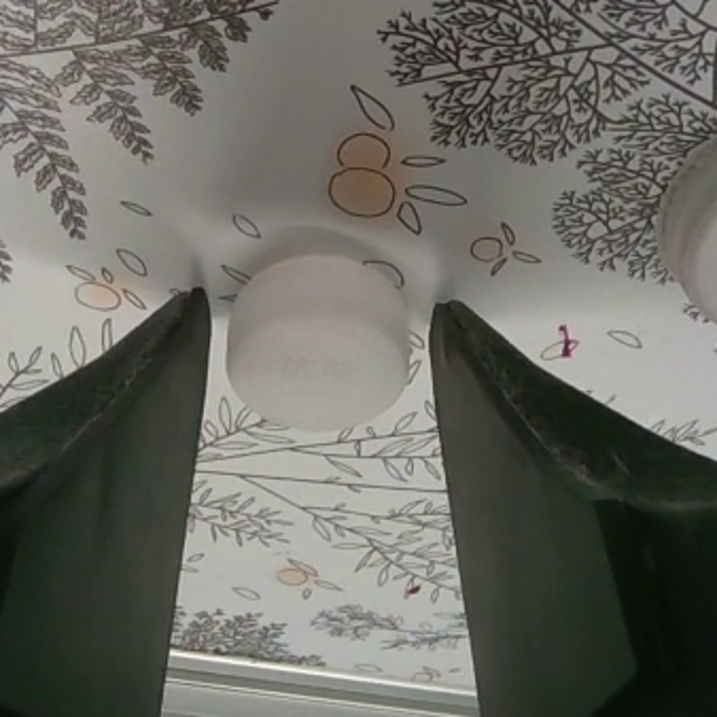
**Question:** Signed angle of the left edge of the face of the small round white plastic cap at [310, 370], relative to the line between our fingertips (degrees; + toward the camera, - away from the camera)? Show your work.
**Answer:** Normal (right, down, forward): (0.02, 0.58, -0.81)
Line between the fingertips: (1.00, 0.00, 0.04)
Result: 0

